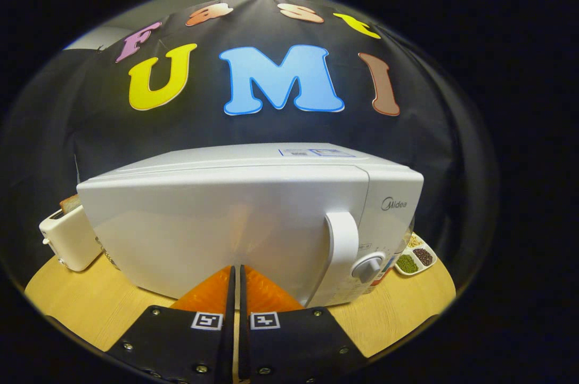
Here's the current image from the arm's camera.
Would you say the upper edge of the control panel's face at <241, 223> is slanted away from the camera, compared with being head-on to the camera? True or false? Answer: false
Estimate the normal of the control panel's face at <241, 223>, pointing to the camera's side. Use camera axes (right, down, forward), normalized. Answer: (0.10, 0.37, -0.92)
